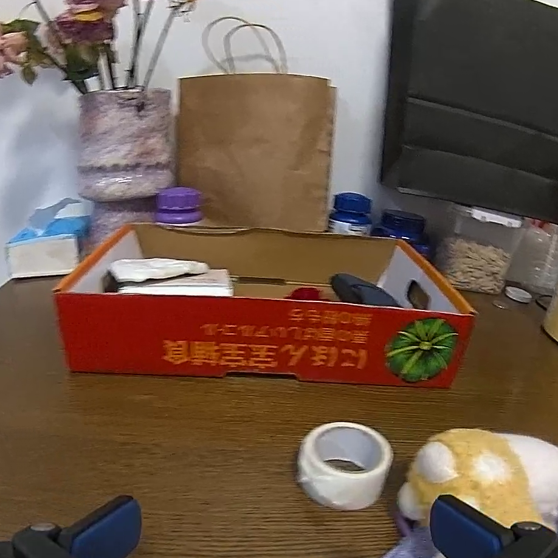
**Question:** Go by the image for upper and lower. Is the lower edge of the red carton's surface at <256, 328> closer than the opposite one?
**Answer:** Nope.

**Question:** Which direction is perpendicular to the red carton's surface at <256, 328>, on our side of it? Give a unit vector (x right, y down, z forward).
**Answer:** (0.03, 0.38, -0.93)

